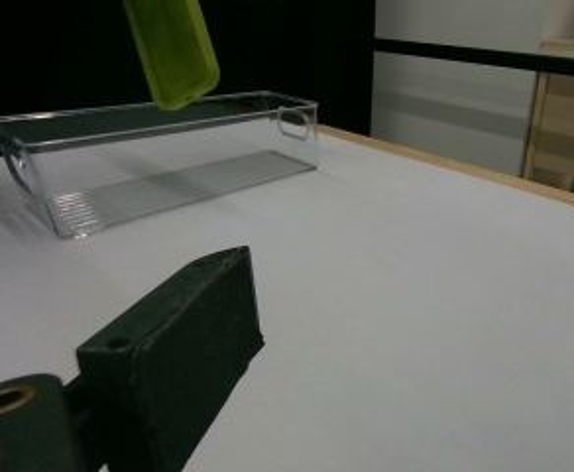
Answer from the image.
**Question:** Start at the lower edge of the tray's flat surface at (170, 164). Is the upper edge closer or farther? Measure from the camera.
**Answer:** Closer.

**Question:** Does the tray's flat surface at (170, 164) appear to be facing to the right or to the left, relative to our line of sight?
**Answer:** To the right.

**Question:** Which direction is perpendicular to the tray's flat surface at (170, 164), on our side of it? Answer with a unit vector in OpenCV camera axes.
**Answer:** x=0.61, y=0.41, z=-0.68

